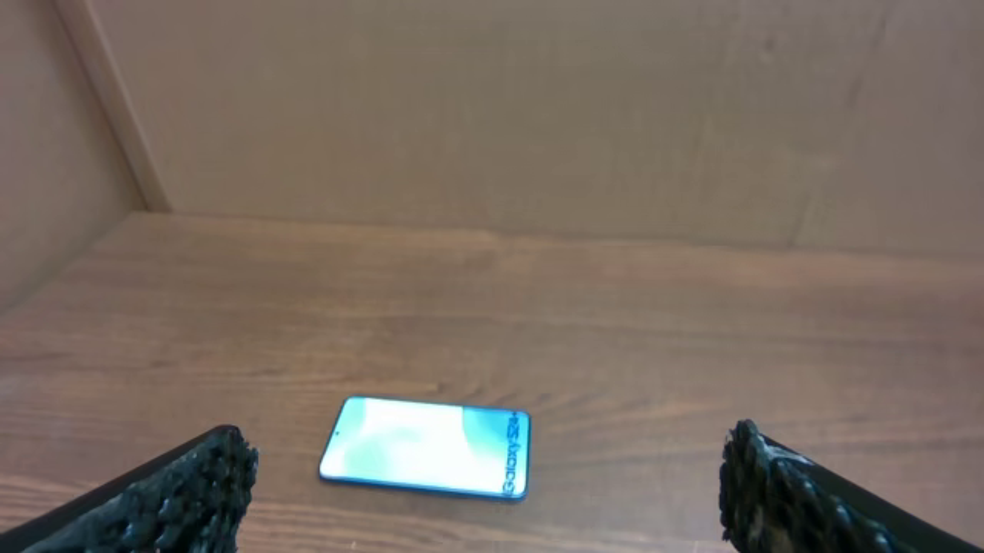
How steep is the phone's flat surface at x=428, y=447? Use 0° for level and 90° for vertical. 1°
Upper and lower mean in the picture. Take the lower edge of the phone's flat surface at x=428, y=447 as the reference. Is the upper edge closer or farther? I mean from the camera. farther
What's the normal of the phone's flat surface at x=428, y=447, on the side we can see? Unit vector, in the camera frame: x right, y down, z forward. x=-0.01, y=-0.77, z=-0.64
